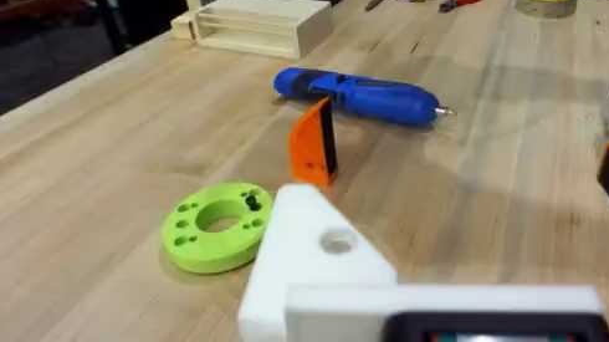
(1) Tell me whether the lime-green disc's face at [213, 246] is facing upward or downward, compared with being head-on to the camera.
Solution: Upward
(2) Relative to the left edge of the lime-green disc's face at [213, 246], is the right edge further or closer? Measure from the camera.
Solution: Closer
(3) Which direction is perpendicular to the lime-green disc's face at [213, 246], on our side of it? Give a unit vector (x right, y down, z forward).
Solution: [-0.12, -0.77, -0.62]
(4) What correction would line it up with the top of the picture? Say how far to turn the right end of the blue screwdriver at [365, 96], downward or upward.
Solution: Turn it 13° upward
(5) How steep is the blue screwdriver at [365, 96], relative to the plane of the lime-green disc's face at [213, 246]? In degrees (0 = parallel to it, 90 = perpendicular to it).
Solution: 1°
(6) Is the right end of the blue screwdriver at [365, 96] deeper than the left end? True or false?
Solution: False
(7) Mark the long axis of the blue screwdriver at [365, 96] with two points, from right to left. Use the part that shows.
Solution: [453, 115] and [275, 75]
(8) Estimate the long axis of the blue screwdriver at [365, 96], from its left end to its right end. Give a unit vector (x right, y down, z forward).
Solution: [0.81, 0.27, -0.52]
